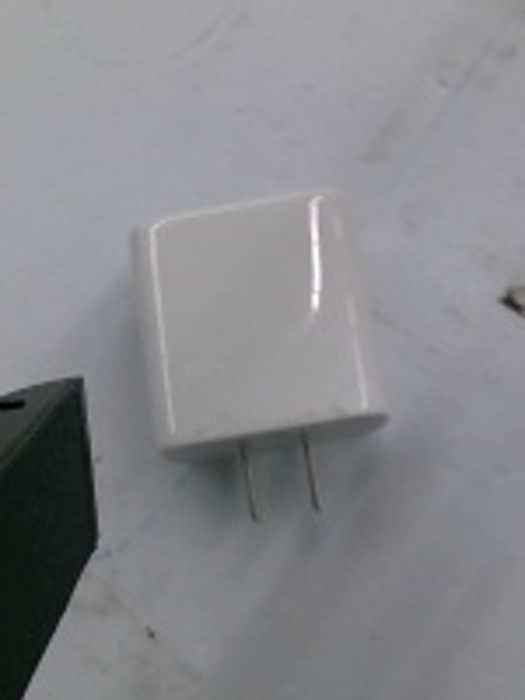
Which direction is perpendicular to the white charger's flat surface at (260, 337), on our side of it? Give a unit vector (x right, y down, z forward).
(-0.09, -0.30, -0.95)
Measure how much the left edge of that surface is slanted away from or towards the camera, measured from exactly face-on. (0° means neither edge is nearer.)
Away from the camera by 5°
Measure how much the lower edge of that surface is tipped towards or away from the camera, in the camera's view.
Towards the camera by 18°
